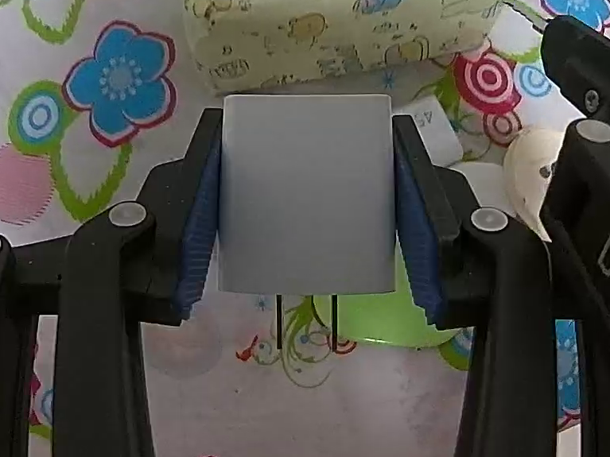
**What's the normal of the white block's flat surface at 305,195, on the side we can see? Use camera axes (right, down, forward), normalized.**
[-0.02, 0.09, -1.00]

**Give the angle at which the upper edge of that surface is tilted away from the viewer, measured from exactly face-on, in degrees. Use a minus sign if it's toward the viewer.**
-1

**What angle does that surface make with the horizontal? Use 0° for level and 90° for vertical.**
16 degrees

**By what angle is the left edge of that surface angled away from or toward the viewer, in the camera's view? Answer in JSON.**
{"direction": "away", "degrees": 1}

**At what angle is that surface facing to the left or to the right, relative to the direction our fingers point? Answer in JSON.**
{"direction": "left", "degrees": 3}

